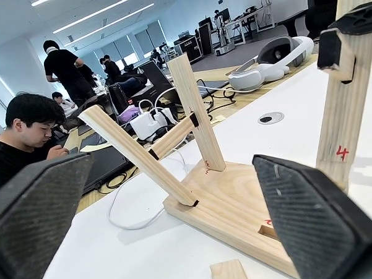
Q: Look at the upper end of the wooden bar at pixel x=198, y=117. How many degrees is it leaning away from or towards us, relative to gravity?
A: 2 degrees away from us
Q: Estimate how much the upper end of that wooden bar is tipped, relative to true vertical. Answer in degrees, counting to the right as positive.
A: 2
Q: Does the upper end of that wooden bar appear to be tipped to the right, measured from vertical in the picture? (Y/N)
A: N
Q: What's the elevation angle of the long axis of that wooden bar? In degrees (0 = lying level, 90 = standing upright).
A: 87 degrees
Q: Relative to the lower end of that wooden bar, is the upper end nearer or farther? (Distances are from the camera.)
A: Nearer
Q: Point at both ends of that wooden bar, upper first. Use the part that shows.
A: x=176, y=57 and x=218, y=172
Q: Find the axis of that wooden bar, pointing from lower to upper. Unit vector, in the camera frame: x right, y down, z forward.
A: (-0.36, -0.85, -0.39)
